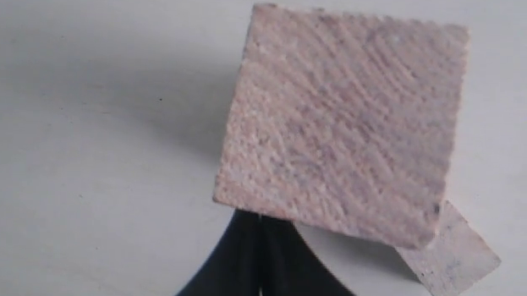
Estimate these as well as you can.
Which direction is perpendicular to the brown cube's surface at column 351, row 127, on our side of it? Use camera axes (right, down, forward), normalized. x=-0.20, y=-0.01, z=-0.98
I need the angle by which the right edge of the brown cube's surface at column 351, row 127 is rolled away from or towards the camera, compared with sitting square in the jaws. 14° towards.
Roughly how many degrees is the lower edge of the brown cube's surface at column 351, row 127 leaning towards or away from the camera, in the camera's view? 3° towards.
